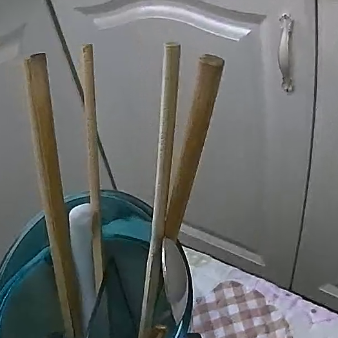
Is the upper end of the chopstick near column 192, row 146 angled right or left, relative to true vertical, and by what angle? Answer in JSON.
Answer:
{"direction": "right", "degrees": 18}
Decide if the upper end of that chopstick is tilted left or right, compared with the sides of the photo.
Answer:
right
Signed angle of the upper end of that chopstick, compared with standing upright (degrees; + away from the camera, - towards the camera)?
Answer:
-4
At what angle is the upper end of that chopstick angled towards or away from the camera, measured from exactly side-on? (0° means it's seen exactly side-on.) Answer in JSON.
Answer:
{"direction": "towards", "degrees": 41}
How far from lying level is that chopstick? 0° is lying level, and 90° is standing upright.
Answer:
72 deg
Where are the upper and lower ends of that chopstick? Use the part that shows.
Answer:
column 214, row 55 and column 168, row 238
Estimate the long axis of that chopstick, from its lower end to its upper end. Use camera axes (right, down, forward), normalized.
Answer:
(0.16, -0.72, -0.67)
